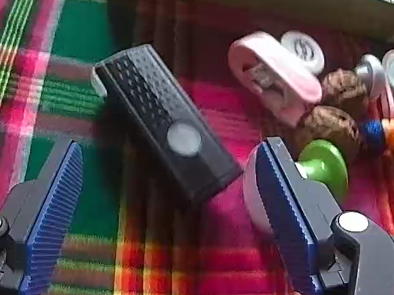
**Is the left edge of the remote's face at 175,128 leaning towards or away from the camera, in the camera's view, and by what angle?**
towards by 16°

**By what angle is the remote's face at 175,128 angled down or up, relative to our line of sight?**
up by 26°

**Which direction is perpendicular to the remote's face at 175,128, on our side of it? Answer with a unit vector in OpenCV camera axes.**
[0.30, -0.38, -0.88]

